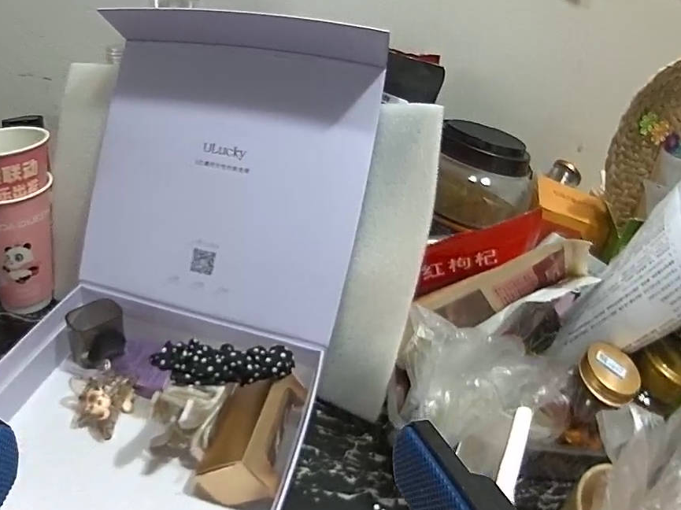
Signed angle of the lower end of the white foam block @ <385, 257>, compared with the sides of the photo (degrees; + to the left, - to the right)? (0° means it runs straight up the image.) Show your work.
Ends: lower <342, 411>; upper <417, 101>
Result: 14

